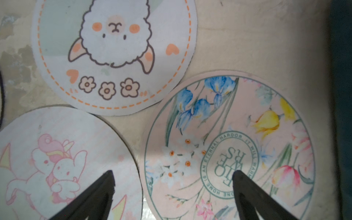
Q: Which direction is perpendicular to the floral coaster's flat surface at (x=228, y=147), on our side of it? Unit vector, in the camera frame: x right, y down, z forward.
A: [-0.01, -0.03, -1.00]
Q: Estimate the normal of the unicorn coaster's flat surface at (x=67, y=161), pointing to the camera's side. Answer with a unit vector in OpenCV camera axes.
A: [0.00, -0.03, -1.00]
